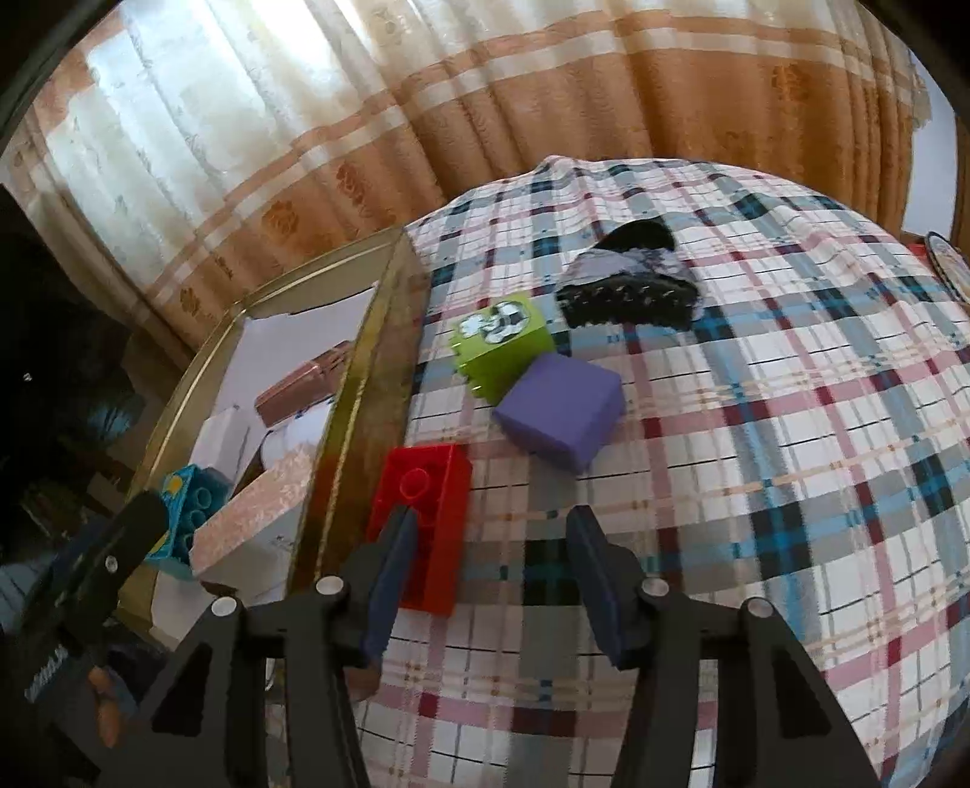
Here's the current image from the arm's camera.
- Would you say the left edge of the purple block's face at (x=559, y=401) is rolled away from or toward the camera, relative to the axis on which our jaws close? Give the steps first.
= Normal (right, down, forward): x=-0.37, y=-0.62, z=-0.69
Line between the fingertips: x=1.00, y=0.00, z=-0.01
Result: Away
